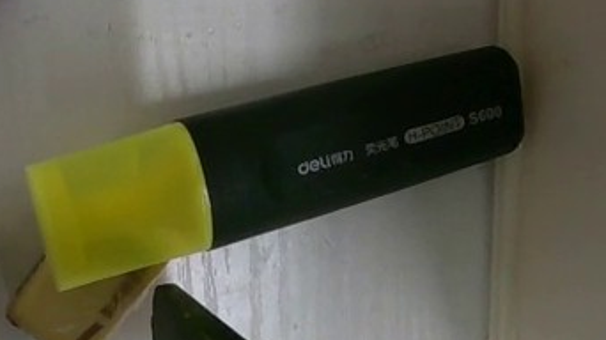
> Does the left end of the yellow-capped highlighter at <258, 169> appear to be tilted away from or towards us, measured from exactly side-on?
towards us
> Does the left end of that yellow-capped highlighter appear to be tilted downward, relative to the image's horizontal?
yes
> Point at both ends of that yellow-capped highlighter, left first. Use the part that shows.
<36, 235> and <524, 89>
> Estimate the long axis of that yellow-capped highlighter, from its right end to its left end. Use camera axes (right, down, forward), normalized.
x=-0.86, y=0.27, z=-0.44
